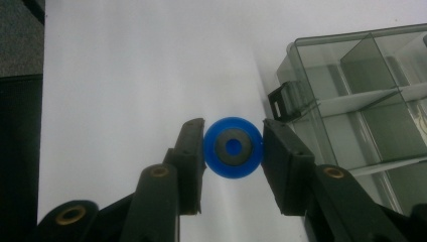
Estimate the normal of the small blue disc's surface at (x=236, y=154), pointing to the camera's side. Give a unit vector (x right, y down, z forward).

(-0.07, 0.03, -1.00)

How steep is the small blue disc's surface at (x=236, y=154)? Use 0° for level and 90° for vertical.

23°

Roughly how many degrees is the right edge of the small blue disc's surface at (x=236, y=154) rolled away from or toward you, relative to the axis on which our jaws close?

5° toward

